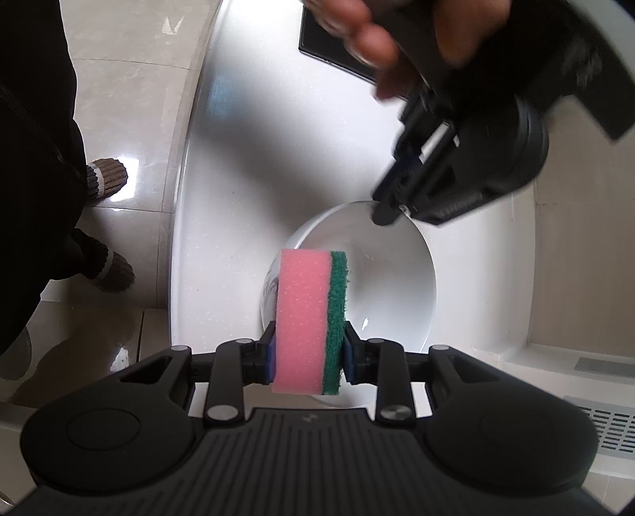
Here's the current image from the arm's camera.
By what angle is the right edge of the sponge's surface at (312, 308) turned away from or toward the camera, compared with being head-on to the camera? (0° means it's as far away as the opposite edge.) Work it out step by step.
Normal (right, down, forward): x=-0.01, y=-0.22, z=-0.98
Result: Toward by 2 degrees.
